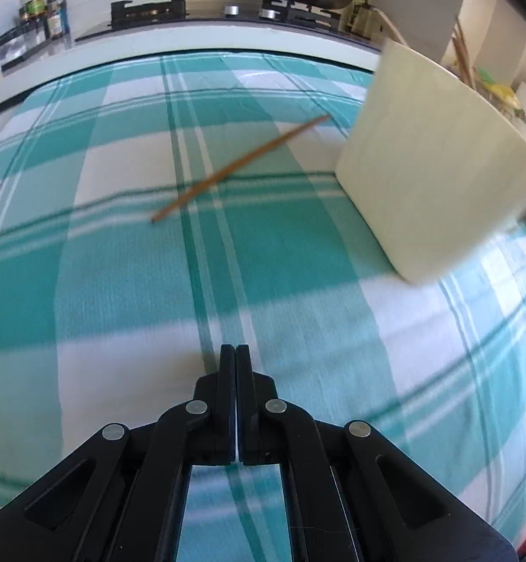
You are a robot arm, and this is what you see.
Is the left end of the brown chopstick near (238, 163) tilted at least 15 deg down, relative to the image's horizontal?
yes
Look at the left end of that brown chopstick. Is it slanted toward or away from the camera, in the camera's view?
toward the camera
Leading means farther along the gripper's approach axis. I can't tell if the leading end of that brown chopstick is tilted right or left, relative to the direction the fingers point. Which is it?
right
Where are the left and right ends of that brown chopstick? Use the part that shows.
(152, 221) and (329, 115)
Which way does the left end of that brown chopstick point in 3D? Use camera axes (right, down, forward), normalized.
x=-0.61, y=0.64, z=-0.47
